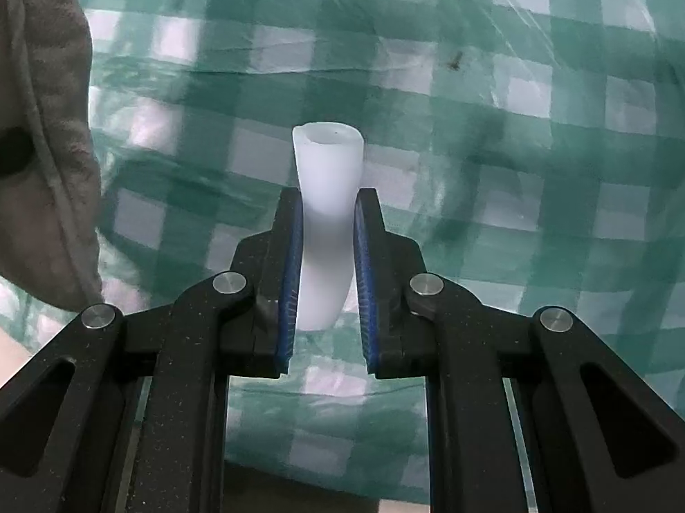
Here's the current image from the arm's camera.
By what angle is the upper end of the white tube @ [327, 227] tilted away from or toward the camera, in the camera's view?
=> 37 degrees toward the camera.
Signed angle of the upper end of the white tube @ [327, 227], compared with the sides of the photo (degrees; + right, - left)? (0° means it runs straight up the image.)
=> 3
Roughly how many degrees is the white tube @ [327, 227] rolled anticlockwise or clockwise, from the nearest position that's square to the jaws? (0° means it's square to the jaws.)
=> 2 degrees clockwise.
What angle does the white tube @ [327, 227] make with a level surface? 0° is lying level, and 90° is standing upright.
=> 26 degrees.
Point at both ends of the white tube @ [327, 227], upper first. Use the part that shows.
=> [332, 122] and [322, 331]
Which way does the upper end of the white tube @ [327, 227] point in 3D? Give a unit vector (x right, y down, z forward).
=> [0.05, -0.78, -0.62]
